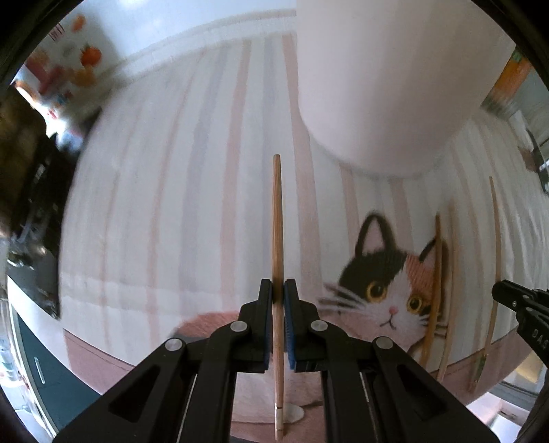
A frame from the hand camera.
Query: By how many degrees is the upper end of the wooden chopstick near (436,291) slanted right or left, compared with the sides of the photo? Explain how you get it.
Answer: Ends: upper (437,212); lower (421,367)
Result: 6° right
